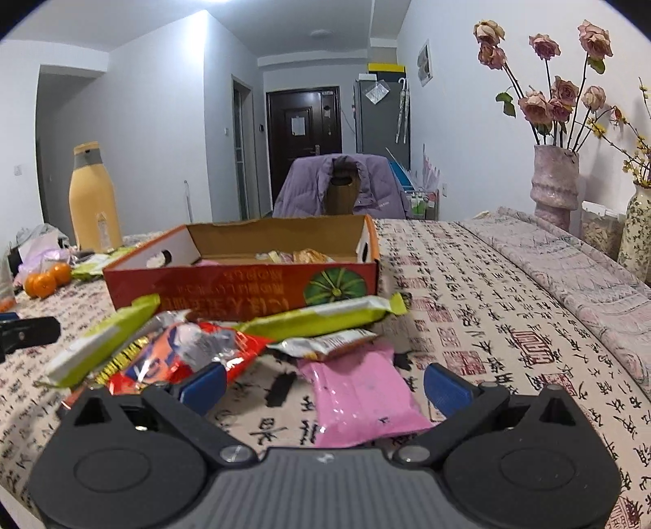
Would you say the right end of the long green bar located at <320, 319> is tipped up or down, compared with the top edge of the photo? Up.
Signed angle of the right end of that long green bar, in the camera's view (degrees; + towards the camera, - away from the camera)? 10
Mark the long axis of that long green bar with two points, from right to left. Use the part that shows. <405, 303> and <235, 334>
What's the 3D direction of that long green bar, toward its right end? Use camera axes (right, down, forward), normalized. (0.97, -0.20, -0.11)
